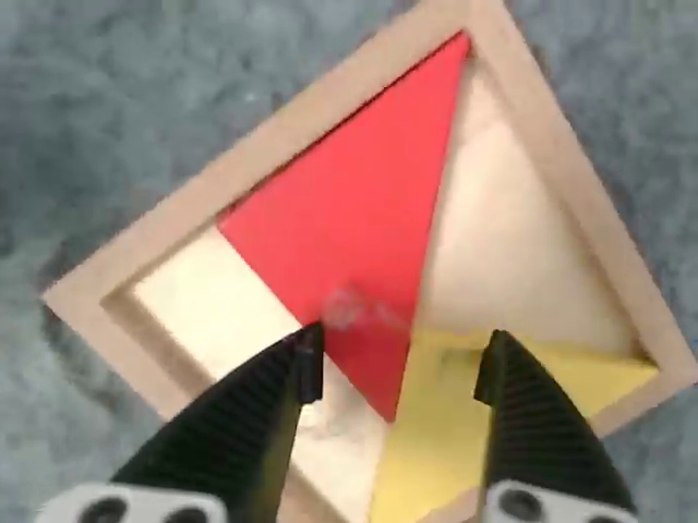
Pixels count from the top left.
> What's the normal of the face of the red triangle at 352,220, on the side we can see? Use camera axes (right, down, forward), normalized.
x=0.06, y=0.31, z=-0.95
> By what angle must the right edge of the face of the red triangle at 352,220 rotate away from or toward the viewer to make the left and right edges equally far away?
turn it toward the viewer by 4 degrees
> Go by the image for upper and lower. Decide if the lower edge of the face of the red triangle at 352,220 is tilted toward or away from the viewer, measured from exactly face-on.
away
